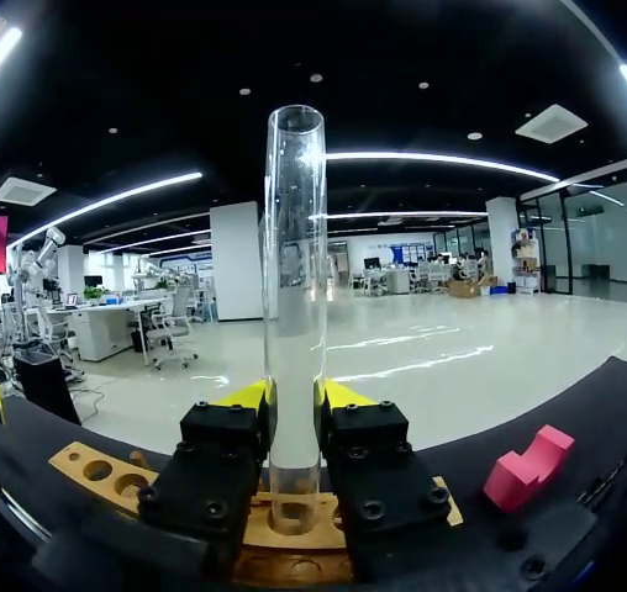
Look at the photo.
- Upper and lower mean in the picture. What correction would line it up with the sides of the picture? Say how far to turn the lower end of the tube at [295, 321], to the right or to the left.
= 0 degrees
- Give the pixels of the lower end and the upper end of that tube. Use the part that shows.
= [295, 533] and [298, 105]
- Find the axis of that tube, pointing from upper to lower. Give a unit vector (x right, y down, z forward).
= [-0.01, 1.00, -0.03]
